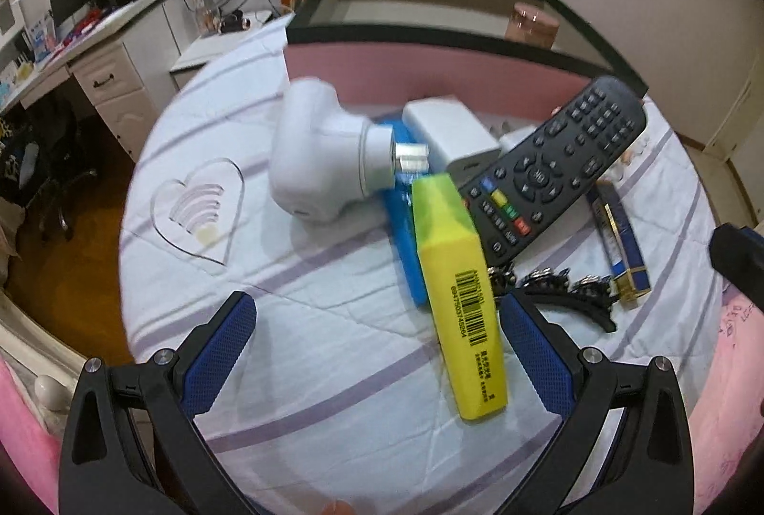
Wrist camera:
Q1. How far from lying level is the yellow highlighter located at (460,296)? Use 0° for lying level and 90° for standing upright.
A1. 11°.

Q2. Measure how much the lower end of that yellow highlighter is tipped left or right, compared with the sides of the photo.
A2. 12° right.

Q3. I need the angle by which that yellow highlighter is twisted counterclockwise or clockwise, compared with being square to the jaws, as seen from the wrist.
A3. 12° counterclockwise.

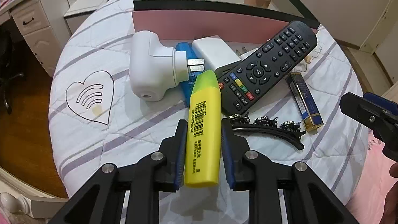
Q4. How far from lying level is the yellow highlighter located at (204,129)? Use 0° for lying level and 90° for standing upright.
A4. 8°.

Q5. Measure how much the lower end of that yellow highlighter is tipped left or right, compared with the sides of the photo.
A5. 3° left.

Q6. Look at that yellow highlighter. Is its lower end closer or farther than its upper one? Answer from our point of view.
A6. Closer.

